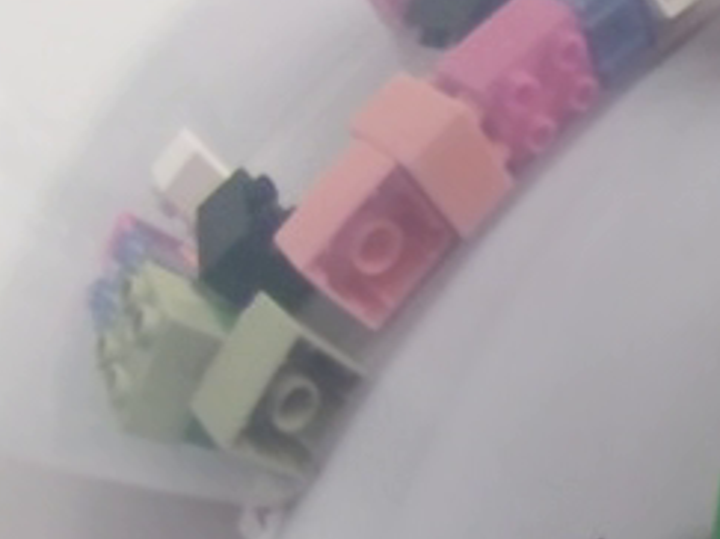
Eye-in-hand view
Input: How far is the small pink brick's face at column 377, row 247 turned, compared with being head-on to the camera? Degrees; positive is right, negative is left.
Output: 34
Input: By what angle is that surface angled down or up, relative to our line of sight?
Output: 25 degrees down
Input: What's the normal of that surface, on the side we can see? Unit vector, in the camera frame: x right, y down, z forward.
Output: x=0.50, y=0.38, z=-0.77
